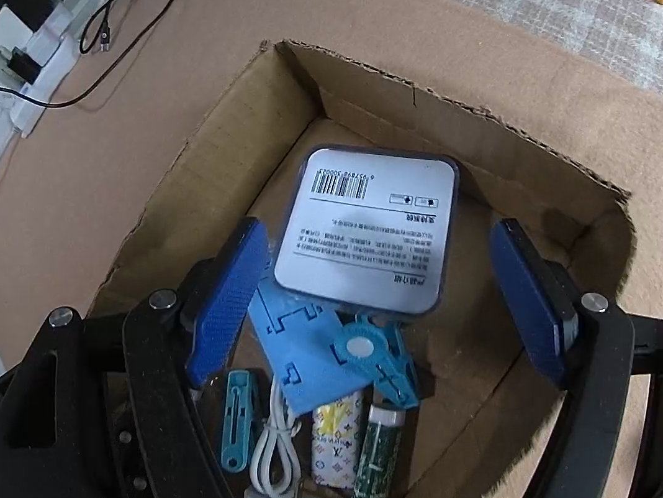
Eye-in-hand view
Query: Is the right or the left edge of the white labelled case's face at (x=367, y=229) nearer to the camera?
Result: the right edge
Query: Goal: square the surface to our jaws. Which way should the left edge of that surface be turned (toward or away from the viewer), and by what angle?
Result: turn it 9 degrees toward the viewer
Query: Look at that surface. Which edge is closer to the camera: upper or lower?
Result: the lower edge
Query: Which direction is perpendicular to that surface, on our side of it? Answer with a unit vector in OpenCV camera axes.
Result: x=-0.25, y=-0.27, z=-0.93
